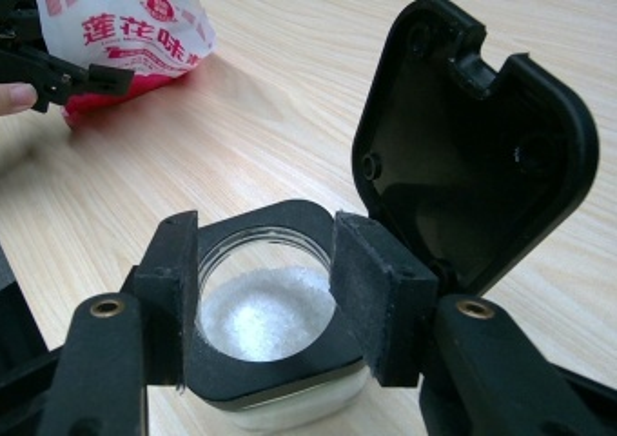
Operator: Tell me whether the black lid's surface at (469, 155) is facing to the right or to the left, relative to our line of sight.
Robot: left
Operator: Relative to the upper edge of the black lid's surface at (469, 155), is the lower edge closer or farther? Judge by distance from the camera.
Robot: farther
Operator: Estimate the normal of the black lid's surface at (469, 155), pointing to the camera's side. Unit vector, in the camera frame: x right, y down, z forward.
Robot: x=-0.94, y=0.17, z=-0.30
